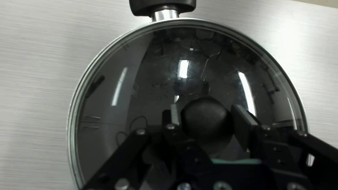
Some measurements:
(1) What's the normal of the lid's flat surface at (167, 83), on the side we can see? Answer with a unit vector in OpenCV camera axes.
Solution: [-0.01, -0.11, -0.99]
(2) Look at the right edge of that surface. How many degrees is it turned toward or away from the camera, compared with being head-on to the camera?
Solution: Toward by 1°.
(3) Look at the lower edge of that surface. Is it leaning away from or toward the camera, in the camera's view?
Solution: Toward.
